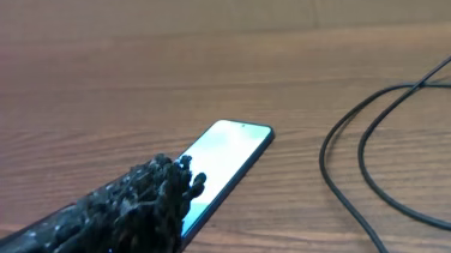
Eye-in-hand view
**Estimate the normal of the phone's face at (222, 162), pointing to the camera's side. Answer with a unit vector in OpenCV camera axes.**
[-0.30, -0.78, -0.55]

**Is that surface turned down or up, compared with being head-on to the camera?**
up

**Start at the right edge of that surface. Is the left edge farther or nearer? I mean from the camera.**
farther

